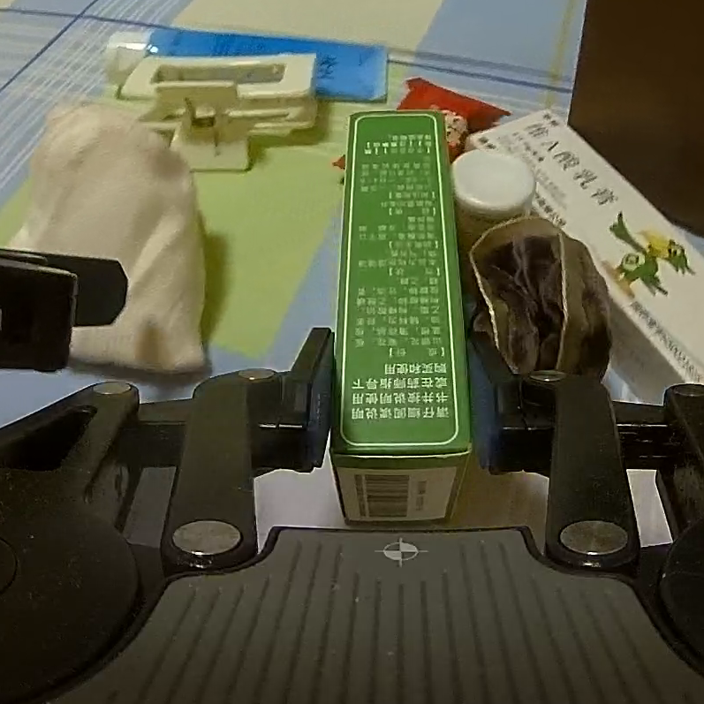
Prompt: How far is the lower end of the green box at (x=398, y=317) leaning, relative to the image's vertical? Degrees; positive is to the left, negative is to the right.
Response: -1

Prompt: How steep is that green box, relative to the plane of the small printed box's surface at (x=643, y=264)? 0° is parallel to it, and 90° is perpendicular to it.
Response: 4 degrees

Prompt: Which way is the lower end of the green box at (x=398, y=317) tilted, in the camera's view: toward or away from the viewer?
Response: Toward

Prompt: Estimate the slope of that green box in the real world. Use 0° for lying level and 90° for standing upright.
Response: 3 degrees

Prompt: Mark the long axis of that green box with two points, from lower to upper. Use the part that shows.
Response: (x=403, y=522) and (x=394, y=111)

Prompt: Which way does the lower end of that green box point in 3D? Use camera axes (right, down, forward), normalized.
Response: (-0.02, 0.90, -0.45)

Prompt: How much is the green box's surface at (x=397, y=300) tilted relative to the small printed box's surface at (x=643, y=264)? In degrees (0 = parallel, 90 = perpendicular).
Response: 4 degrees

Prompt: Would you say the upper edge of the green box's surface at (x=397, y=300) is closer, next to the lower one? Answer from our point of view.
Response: No

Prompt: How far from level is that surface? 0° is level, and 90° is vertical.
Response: 3 degrees

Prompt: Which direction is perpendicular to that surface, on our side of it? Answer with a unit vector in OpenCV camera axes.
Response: (-0.13, -0.45, -0.88)

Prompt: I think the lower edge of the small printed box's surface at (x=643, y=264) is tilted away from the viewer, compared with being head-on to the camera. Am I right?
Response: No

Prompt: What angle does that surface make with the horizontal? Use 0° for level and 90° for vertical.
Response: 2 degrees

